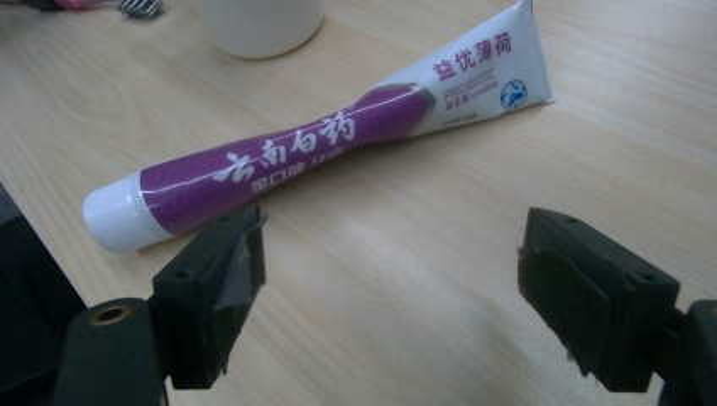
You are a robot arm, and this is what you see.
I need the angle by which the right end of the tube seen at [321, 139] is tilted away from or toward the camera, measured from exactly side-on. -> 6 degrees away from the camera
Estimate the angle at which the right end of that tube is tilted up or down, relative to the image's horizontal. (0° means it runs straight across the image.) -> 22 degrees up
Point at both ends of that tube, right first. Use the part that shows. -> [545, 50] and [91, 232]
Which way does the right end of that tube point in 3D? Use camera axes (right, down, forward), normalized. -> (0.92, -0.39, 0.10)
